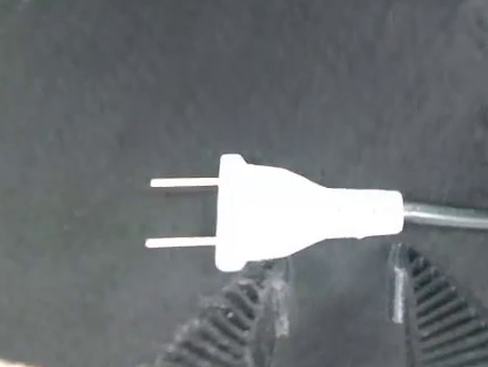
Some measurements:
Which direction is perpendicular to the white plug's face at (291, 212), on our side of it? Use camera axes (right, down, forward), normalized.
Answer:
[-0.12, 0.29, -0.95]
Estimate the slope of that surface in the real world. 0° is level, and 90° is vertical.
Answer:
4 degrees
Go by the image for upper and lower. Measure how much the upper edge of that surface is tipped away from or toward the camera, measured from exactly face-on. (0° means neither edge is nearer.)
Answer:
20 degrees toward
